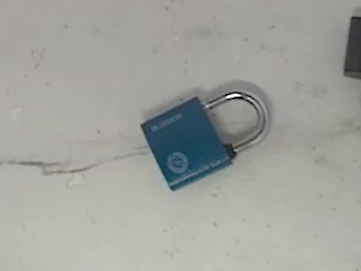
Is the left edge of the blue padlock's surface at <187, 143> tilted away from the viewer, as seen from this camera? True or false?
true
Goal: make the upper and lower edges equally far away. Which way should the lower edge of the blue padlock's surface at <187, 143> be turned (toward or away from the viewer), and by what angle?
turn it away from the viewer by 12 degrees
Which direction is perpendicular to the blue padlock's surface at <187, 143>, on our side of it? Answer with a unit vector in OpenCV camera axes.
(-0.16, -0.21, -0.96)
